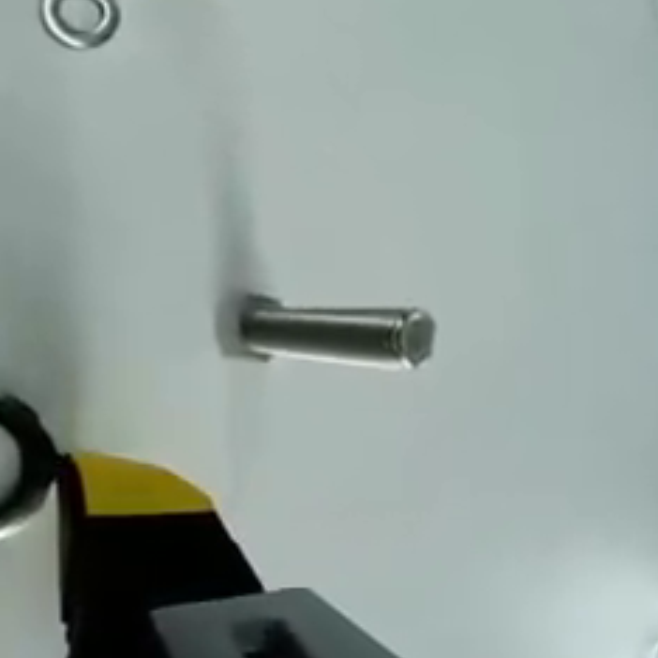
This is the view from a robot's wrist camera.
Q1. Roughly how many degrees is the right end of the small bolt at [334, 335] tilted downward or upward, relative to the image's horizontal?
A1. Down by 6°

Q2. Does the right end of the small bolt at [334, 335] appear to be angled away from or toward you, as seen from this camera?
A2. Toward

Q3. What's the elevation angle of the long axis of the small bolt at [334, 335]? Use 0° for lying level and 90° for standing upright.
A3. 89°

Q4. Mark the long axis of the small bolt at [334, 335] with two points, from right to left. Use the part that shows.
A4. [434, 344] and [234, 324]

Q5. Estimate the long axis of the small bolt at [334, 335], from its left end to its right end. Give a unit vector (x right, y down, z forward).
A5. (0.58, 0.06, -0.81)

